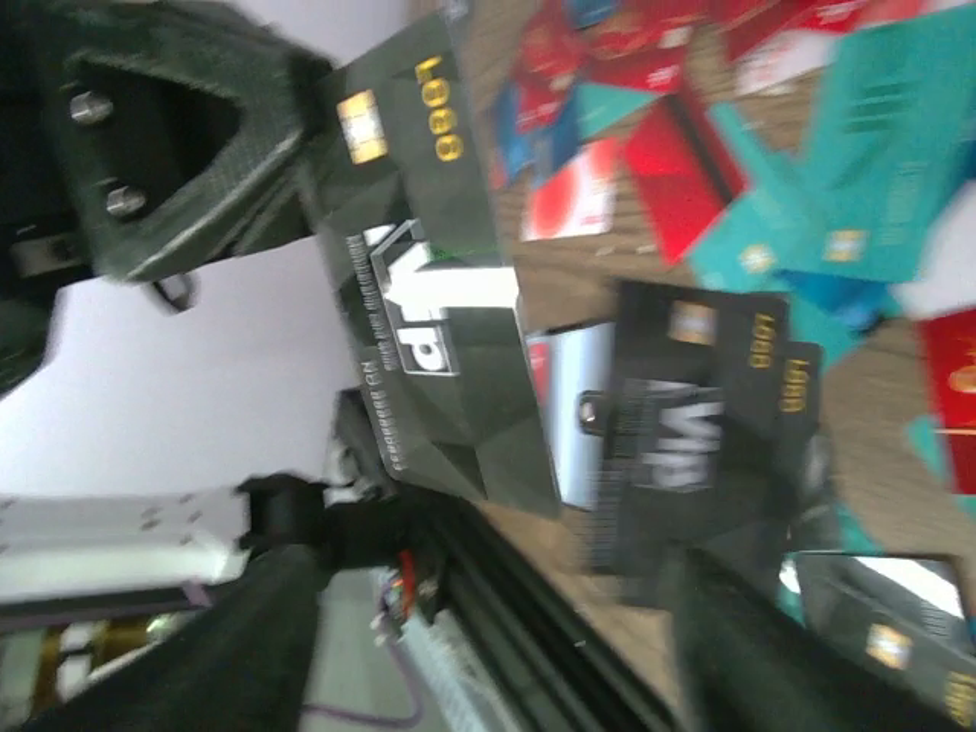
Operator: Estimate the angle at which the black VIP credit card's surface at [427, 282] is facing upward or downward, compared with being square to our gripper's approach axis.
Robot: 4 deg down
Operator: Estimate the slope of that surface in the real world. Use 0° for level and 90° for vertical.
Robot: 34 deg
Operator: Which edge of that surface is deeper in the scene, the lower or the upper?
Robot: lower
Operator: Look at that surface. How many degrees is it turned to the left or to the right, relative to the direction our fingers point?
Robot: 37 deg left
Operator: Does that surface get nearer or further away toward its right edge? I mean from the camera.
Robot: nearer
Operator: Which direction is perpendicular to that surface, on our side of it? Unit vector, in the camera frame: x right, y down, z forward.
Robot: x=-0.61, y=0.39, z=-0.69
